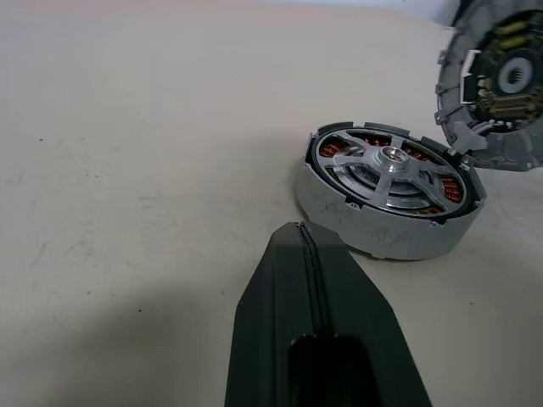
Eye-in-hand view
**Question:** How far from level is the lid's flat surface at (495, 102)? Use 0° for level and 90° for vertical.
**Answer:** 84 deg

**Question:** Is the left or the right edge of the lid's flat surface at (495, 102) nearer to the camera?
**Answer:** the right edge

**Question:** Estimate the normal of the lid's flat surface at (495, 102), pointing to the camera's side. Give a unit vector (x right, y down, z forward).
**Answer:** [-0.85, 0.14, -0.51]

